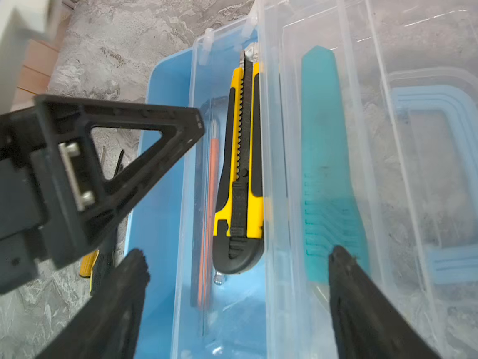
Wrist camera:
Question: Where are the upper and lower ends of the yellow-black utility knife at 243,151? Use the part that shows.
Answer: 247,42 and 238,274

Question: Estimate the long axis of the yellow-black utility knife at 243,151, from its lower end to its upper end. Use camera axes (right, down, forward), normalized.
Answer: (0.05, -0.98, 0.18)

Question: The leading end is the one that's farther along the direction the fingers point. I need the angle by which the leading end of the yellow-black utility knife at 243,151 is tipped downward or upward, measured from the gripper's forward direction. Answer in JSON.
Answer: {"direction": "up", "degrees": 39}

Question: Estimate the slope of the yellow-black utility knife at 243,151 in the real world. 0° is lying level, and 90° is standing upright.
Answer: 2 degrees.

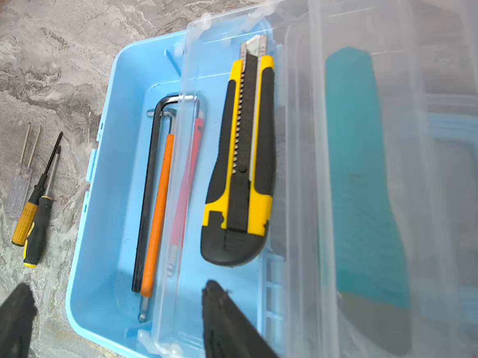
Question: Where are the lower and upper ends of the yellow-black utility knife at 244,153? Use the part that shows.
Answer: 232,269 and 256,35

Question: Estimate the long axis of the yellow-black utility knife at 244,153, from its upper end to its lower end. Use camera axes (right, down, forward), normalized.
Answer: (-0.12, 0.95, -0.28)

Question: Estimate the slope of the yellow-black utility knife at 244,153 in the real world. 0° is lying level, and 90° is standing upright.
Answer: 2 degrees.

